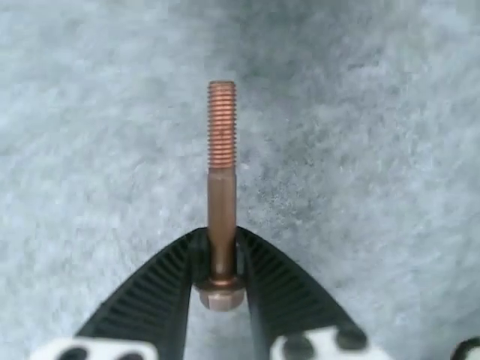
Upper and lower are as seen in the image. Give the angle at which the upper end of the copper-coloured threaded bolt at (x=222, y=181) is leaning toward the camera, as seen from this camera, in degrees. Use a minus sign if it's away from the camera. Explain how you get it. Ends: upper (x=222, y=81); lower (x=221, y=280)
Axis, lower to upper (right, down, forward): (0.01, -1.00, -0.04)
Result: 3
